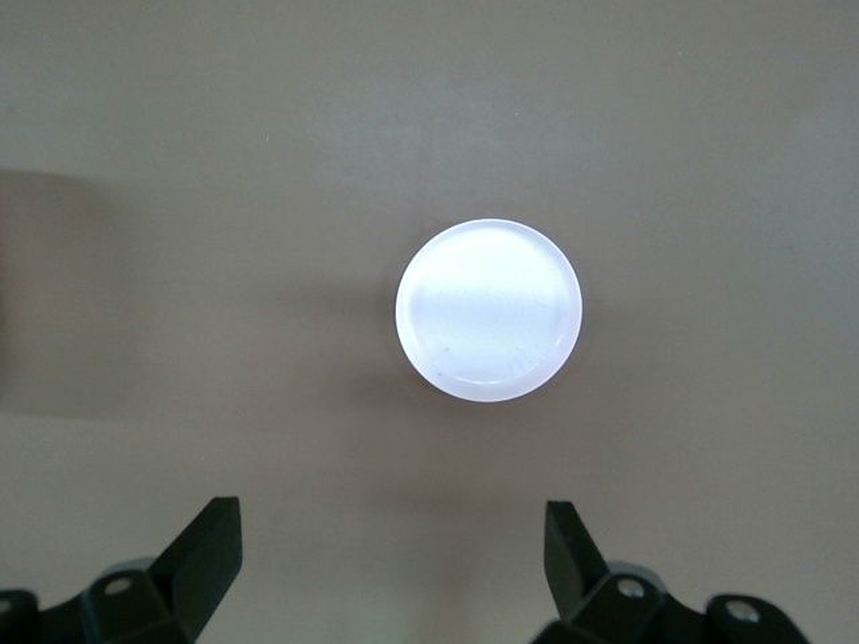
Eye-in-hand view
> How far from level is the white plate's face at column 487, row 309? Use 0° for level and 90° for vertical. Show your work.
Normal (right, down, forward): x=-0.02, y=0.20, z=-0.98
Up: x=-0.02, y=0.20, z=-0.98
Result: 0 degrees
